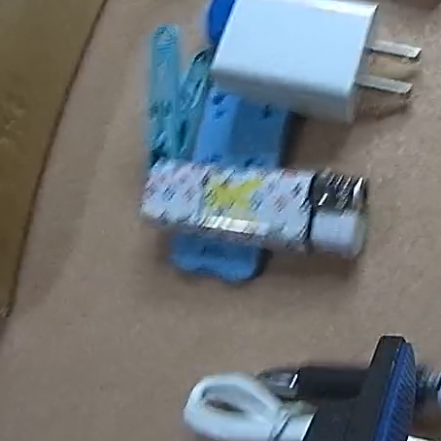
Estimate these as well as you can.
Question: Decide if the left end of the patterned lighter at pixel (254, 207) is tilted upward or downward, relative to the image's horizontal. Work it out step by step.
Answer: Ends: left (142, 191); right (366, 222)
Result: Up

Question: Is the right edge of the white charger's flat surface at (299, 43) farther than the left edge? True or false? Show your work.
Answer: Normal (right, down, forward): (-0.32, -0.15, -0.94)
Result: False

